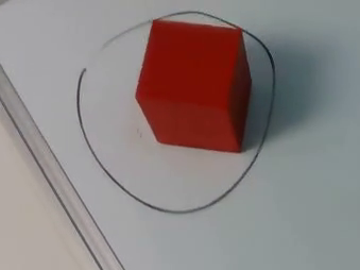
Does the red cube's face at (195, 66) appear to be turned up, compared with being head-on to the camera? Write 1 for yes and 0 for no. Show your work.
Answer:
Normal (right, down, forward): (-0.21, -0.38, -0.90)
Result: 1
